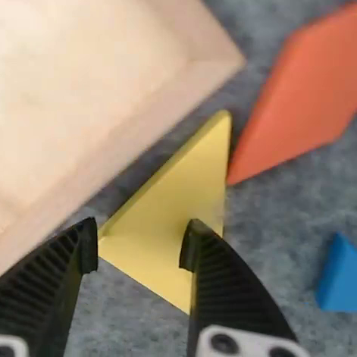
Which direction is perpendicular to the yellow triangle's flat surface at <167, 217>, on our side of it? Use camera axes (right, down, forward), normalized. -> x=0.15, y=0.50, z=-0.85
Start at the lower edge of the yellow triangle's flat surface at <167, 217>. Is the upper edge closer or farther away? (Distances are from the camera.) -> closer
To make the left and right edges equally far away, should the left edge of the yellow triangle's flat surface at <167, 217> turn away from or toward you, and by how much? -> turn it away from me by 9 deg
